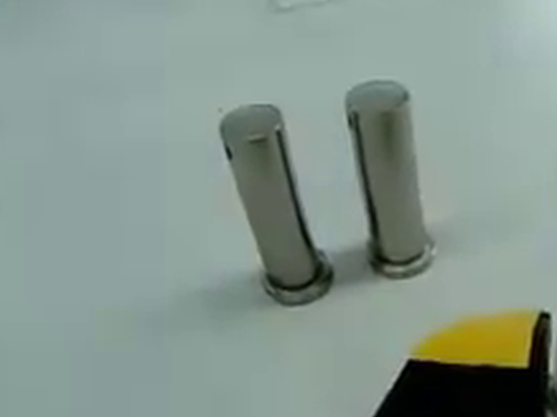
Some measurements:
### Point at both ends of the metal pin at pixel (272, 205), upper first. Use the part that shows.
(247, 105) and (304, 303)

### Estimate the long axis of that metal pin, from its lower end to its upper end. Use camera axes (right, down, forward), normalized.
x=-0.21, y=-0.76, z=-0.62

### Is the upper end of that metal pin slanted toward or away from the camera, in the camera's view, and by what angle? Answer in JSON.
{"direction": "toward", "degrees": 39}

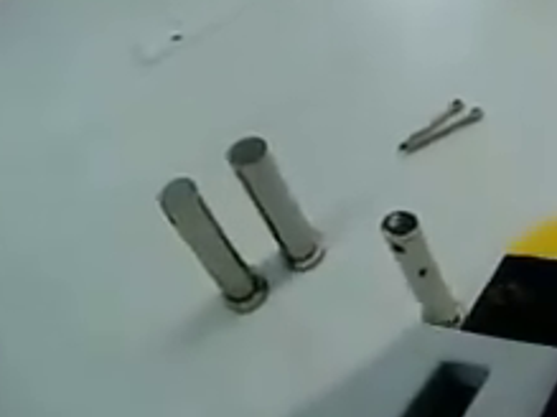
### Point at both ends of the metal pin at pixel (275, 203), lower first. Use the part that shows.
(314, 265) and (240, 139)

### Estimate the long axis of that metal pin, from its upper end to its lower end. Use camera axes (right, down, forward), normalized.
x=0.40, y=0.67, z=0.62

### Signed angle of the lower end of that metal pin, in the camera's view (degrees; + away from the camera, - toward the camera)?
38

